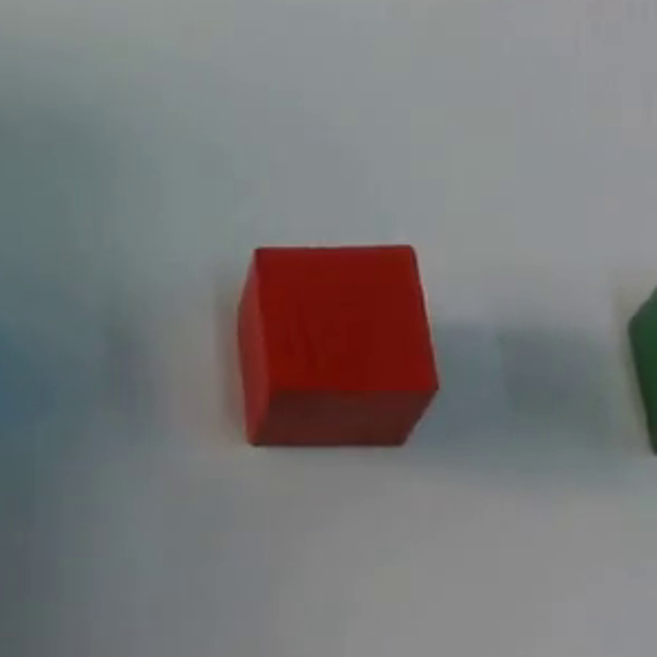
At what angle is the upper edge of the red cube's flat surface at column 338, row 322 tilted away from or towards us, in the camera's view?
Away by 26°.
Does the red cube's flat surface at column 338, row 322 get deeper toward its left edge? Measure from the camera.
No.
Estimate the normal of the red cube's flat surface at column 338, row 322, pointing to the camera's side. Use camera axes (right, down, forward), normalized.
x=0.15, y=-0.43, z=-0.89
